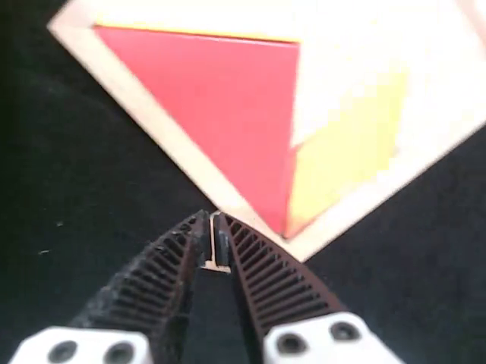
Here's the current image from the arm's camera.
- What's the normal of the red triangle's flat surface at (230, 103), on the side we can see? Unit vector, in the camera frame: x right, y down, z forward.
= [0.00, 0.27, -0.96]
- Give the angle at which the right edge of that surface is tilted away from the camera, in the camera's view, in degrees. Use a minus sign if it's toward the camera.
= -2
